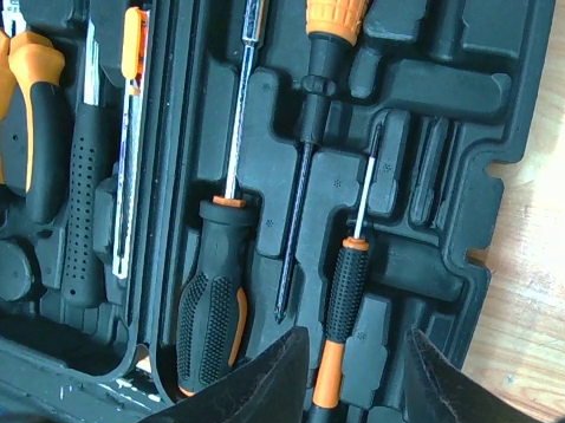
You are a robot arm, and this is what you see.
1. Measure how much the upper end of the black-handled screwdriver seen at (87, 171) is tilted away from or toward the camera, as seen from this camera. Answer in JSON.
{"direction": "toward", "degrees": 5}
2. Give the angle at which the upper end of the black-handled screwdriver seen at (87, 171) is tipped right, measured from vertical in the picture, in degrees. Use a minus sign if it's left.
4
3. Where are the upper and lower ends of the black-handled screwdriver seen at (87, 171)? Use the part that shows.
(99, 23) and (77, 307)
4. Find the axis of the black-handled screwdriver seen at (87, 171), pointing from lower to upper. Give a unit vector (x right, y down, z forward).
[0.17, -0.98, -0.10]
